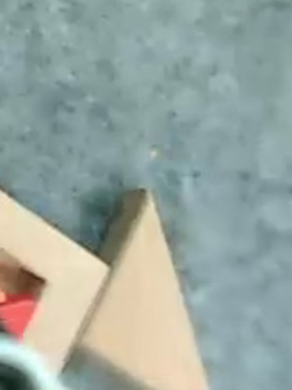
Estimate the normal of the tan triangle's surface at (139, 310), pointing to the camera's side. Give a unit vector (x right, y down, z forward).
(0.55, -0.05, -0.83)

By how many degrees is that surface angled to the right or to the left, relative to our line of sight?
right by 33 deg

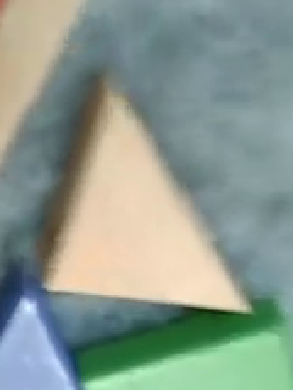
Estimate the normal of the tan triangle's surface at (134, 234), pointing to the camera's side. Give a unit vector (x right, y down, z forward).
(0.22, 0.50, -0.84)

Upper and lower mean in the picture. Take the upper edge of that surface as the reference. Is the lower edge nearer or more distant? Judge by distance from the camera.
more distant

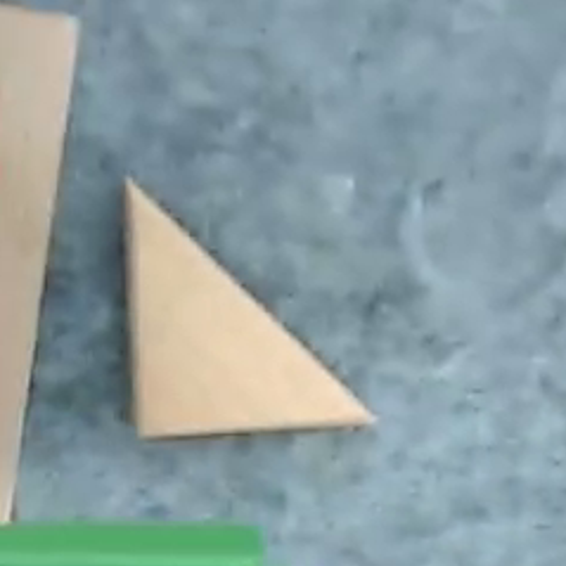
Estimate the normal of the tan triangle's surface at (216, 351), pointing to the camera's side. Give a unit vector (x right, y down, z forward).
(0.23, -0.01, -0.97)

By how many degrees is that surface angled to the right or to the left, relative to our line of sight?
right by 10 deg

